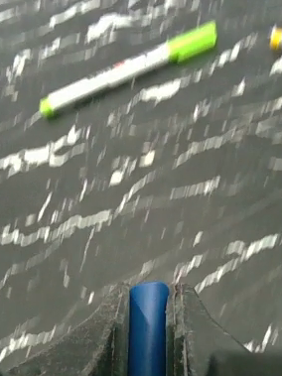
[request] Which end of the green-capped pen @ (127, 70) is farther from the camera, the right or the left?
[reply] Right
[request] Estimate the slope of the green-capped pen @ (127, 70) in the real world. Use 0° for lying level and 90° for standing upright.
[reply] 0 deg
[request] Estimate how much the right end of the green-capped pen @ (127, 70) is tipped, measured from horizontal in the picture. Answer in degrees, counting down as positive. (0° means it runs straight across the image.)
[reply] -23
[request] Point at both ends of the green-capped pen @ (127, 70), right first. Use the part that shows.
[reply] (217, 31) and (39, 108)
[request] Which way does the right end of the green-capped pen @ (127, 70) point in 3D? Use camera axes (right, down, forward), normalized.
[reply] x=0.89, y=-0.43, z=0.13
